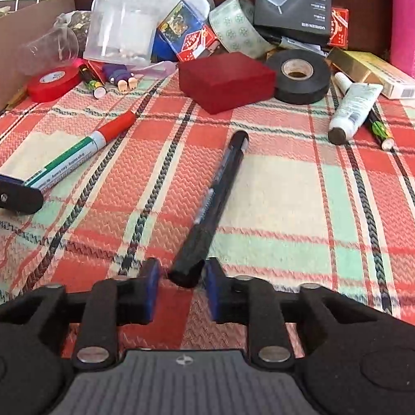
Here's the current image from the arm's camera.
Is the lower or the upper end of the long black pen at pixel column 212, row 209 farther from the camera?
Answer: the upper end
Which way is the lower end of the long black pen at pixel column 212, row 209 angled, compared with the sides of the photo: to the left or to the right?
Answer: to the left
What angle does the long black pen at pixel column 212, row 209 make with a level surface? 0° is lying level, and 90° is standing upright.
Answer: 3°
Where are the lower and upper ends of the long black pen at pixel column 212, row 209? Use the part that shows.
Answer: column 179, row 286 and column 244, row 131
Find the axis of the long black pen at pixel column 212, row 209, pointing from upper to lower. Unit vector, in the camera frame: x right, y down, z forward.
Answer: [-0.29, 0.65, -0.70]
